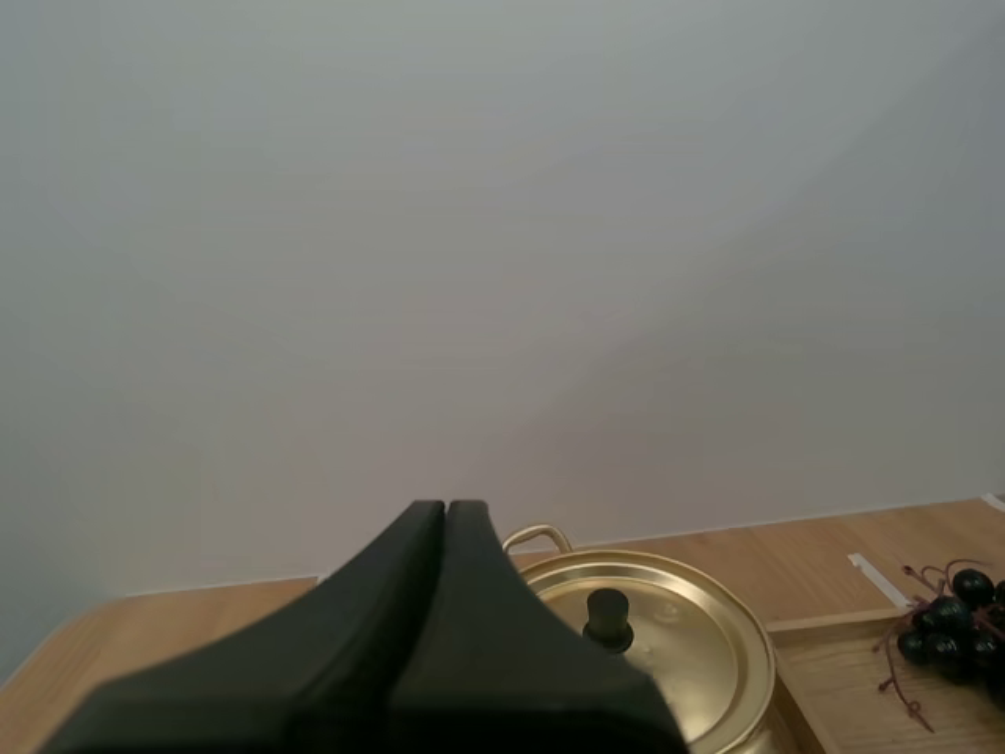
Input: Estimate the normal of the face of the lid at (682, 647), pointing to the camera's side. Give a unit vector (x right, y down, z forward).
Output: x=-0.02, y=-0.96, z=-0.29
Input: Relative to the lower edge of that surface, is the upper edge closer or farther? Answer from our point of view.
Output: farther
